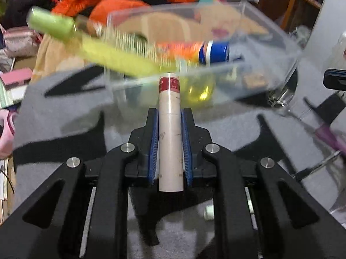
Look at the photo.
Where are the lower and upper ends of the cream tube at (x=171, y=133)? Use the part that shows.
(x=171, y=192) and (x=171, y=73)
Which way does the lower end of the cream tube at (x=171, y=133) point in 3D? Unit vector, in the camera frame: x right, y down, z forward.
(0.01, 0.94, -0.33)
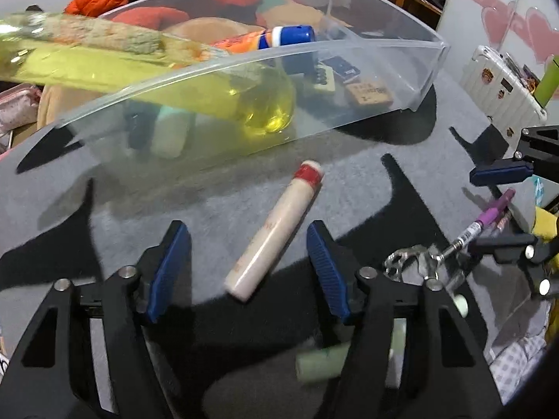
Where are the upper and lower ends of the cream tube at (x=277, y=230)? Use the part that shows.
(x=317, y=162) and (x=233, y=295)
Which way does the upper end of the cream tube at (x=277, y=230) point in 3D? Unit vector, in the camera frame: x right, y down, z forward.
(0.49, -0.78, 0.38)
